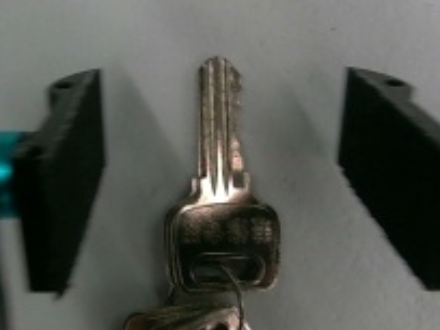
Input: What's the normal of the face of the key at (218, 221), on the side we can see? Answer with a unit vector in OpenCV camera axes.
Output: [0.07, 0.05, -1.00]
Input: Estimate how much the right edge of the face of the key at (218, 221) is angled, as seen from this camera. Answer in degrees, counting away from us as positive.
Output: 4
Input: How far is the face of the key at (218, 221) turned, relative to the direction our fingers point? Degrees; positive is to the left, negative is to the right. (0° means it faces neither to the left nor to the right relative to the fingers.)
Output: 2
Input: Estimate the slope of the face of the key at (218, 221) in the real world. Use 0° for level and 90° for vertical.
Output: 2 deg
